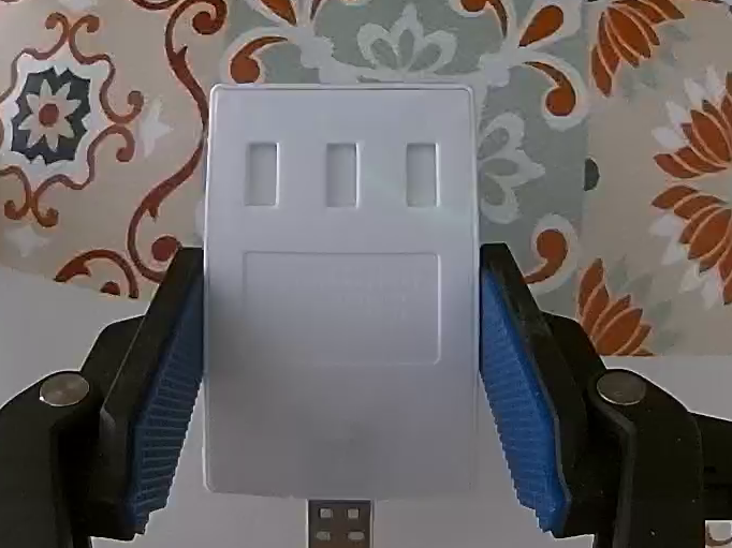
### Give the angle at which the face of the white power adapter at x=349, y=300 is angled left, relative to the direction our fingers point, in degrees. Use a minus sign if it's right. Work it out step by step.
Normal (right, down, forward): (0.01, 0.03, -1.00)
Fingers: (-0.04, -0.50, 0.86)
Result: 2

